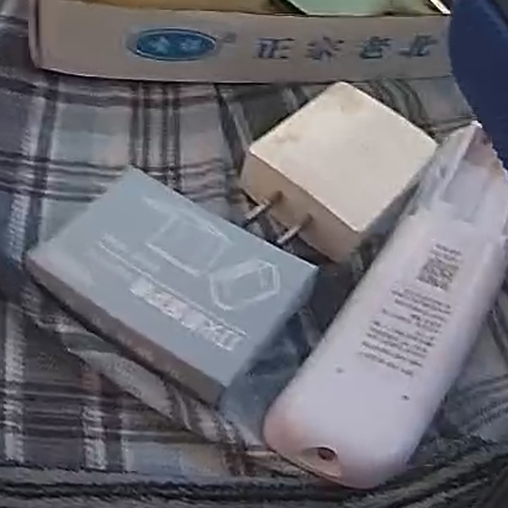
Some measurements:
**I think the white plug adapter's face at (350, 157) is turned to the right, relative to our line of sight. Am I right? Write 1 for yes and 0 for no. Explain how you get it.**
Normal (right, down, forward): [0.20, -0.49, -0.85]
Result: 1

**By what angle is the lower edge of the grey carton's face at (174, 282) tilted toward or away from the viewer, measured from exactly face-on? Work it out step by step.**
Normal (right, down, forward): [0.19, -0.52, -0.83]
Result: 29 degrees toward

